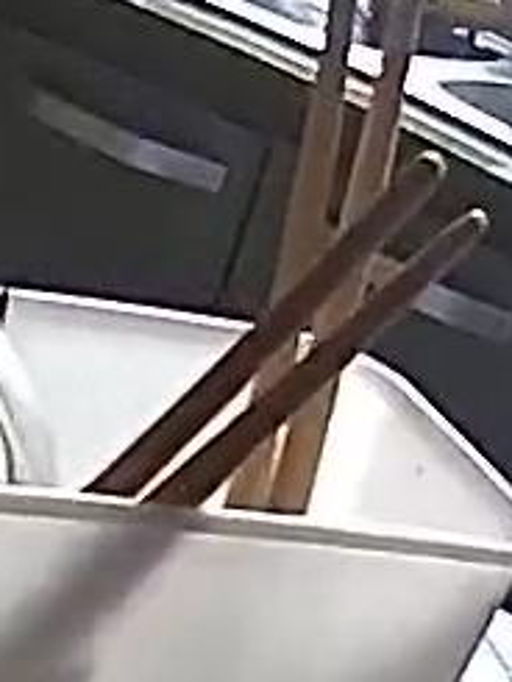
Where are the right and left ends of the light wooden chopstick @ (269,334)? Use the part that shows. (437,167) and (100,503)
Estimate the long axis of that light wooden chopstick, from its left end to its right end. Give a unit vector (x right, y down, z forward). [0.69, -0.69, -0.22]
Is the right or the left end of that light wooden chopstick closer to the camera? right
